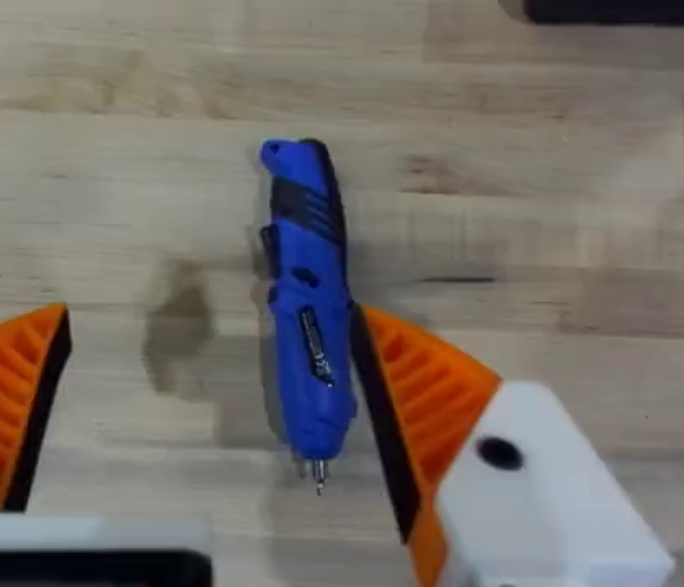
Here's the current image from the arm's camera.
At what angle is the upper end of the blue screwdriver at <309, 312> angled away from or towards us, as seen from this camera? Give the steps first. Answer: Ends: upper <298, 136>; lower <321, 493>
Axis, lower to upper (right, down, forward): x=-0.06, y=-1.00, z=0.04
Result: away from us by 1 degree
